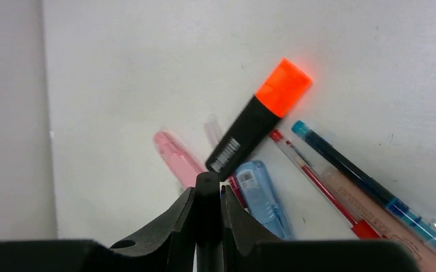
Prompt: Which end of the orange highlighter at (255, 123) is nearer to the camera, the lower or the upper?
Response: upper

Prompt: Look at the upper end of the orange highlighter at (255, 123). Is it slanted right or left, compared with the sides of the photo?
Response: right

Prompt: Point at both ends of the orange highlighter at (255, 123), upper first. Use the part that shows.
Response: (299, 68) and (214, 175)

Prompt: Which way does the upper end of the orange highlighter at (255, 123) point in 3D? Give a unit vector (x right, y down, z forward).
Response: [0.55, -0.74, -0.39]

